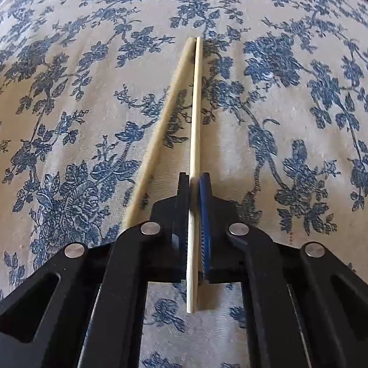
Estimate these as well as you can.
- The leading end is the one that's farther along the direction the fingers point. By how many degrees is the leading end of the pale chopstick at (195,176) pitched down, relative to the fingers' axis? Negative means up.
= -39
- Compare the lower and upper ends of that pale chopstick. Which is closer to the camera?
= lower
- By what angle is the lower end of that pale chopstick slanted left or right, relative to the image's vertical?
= 1° left
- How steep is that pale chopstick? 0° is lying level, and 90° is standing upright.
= 2°
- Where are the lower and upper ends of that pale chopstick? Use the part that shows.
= (192,313) and (198,37)
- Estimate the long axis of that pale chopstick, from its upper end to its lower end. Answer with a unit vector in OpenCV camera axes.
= [-0.04, 0.93, -0.36]
